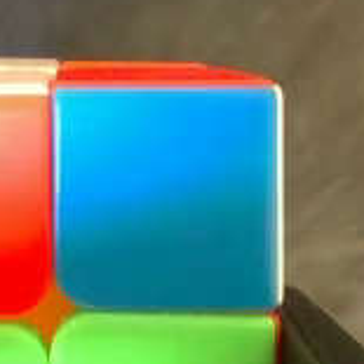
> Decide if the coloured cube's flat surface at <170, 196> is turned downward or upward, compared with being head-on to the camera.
Downward
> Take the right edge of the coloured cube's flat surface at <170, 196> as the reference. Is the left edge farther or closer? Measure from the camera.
Closer
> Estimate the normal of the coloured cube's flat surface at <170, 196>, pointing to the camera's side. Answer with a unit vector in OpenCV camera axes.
[0.17, 0.15, -0.97]
